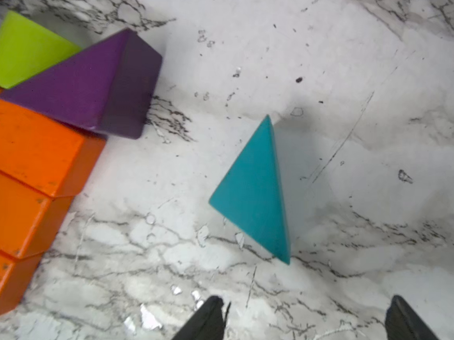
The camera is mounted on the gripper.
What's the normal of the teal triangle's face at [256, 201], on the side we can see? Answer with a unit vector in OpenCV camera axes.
[-0.24, -0.04, -0.97]

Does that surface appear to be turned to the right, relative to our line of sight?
No

